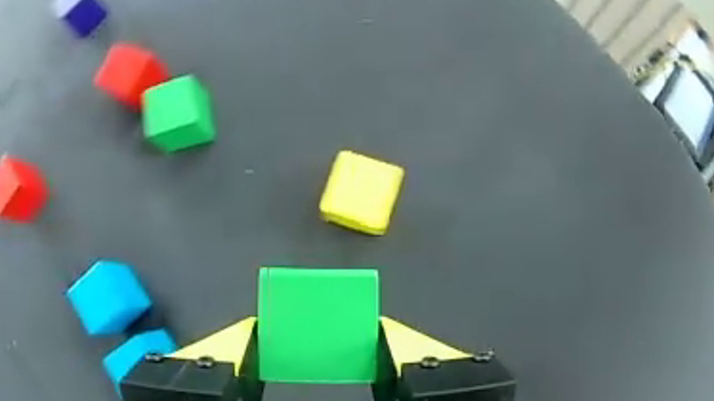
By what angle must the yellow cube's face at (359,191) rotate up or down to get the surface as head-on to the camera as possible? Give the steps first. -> Normal (right, down, forward): (-0.02, -0.20, -0.98)
Result: turn it 13 degrees down
